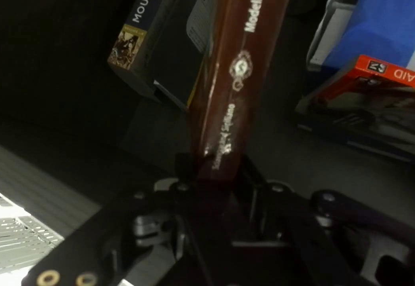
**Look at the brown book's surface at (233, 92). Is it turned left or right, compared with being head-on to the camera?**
right

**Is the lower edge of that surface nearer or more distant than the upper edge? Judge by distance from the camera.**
more distant

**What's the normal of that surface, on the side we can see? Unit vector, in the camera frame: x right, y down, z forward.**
[0.08, 0.42, -0.91]

